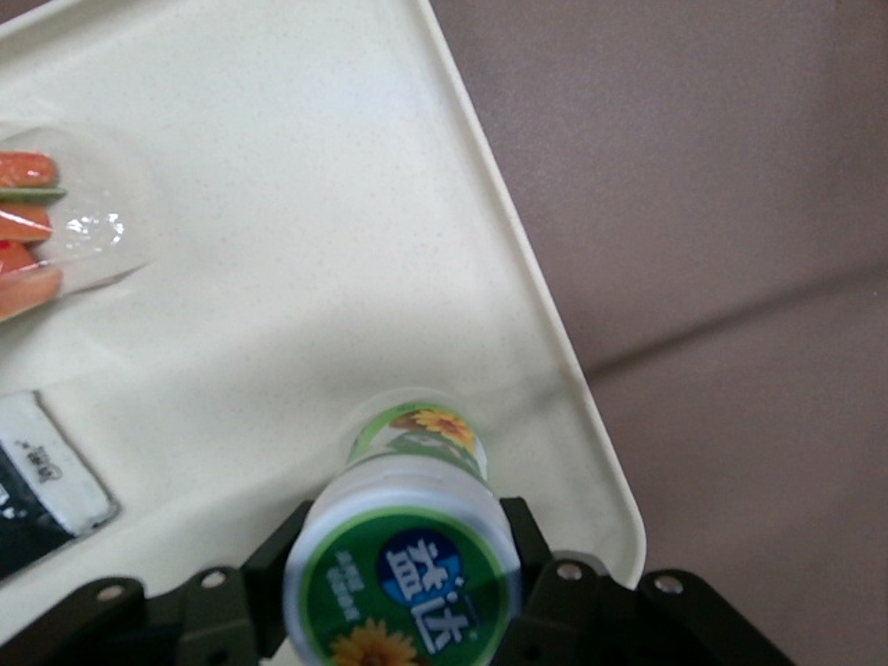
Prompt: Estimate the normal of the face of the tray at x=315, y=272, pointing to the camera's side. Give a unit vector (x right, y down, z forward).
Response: (-0.01, 0.13, -0.99)

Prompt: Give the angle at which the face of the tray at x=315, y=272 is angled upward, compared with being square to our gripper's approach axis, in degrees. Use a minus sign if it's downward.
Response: 0

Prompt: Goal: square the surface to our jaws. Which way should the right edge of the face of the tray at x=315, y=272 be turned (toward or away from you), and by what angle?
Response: turn it toward me by 1 degree

